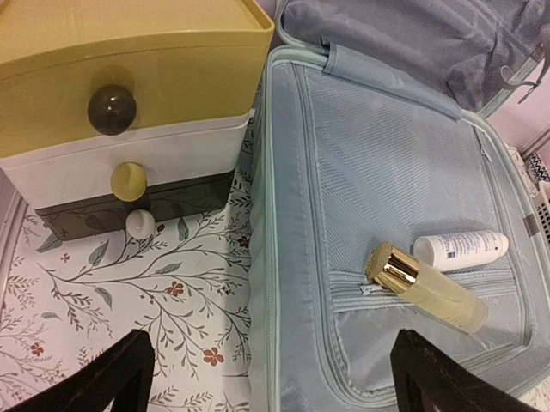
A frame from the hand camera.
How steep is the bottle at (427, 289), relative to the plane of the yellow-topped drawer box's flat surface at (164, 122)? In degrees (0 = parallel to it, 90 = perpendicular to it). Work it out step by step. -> Ends: left (370, 255); right (484, 322)
Axis, right to left (right, down, forward): [-0.86, -0.50, -0.06]
Other normal: [0.36, 0.85, -0.39]
Result: 45 deg
